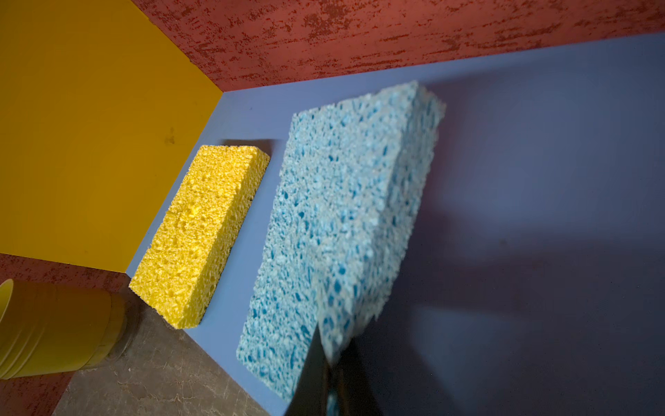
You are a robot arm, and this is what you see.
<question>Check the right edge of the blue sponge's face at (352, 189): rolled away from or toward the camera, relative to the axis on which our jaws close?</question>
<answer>Toward the camera</answer>
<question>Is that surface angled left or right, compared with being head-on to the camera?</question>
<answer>Left</answer>
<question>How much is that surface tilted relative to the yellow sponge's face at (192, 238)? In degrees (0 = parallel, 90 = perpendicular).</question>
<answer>26 degrees</answer>
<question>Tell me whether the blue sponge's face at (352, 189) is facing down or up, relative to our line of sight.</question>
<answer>Up</answer>
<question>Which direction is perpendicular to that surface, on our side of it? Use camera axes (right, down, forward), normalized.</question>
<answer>[-0.77, -0.18, -0.61]</answer>
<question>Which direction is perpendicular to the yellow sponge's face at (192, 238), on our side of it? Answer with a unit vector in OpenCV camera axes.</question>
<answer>[-0.43, -0.37, -0.82]</answer>
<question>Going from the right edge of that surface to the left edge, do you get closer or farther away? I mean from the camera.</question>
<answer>Farther away</answer>
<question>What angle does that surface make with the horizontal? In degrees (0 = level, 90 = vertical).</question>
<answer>1 degree</answer>
